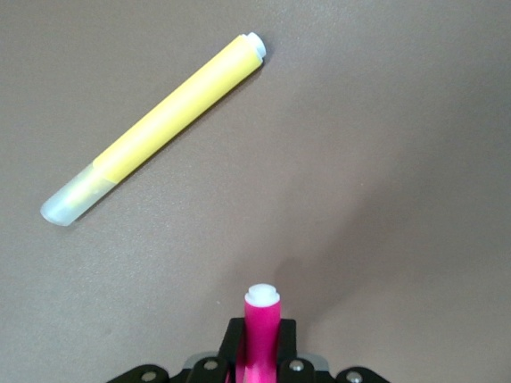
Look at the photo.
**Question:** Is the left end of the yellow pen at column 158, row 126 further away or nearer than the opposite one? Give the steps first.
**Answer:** Ends: left column 49, row 221; right column 261, row 39
Axis, right to left (right, down, forward): x=-0.78, y=0.61, z=0.15
Result: further away

